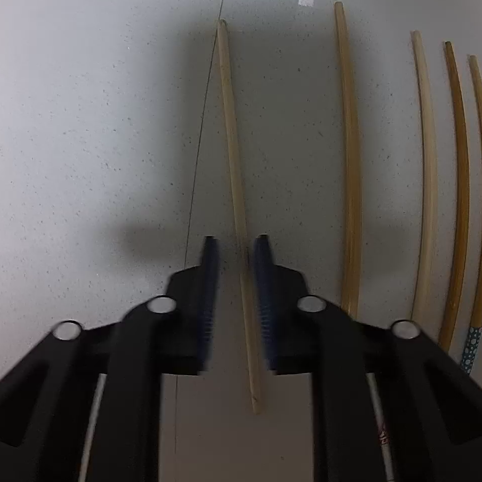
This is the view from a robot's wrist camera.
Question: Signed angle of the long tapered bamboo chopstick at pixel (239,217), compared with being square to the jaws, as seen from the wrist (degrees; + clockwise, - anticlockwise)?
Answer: -6

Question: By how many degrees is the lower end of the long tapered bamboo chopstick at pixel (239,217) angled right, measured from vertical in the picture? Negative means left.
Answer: 6

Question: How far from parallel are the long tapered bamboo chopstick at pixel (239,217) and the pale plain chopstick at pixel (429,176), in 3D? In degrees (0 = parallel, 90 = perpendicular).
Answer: 10°.

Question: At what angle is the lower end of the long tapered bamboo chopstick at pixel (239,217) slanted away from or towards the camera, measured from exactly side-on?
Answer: Away by 4°.

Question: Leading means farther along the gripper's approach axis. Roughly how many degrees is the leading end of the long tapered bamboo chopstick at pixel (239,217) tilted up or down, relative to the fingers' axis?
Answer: Up by 69°.

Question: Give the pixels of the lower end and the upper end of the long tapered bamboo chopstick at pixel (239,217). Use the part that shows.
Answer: (258,413) and (220,19)

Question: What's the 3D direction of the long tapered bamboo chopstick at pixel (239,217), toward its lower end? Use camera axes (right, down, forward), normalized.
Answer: x=0.10, y=0.99, z=0.12

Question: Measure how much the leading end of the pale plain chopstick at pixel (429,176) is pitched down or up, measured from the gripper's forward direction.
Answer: Up by 69°.

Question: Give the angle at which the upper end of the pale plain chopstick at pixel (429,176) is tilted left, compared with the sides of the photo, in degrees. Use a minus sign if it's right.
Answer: 0

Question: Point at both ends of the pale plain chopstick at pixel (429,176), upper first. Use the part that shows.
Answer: (415,31) and (415,322)

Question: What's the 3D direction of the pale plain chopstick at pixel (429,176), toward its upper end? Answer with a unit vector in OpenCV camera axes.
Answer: x=0.07, y=-0.99, z=-0.11

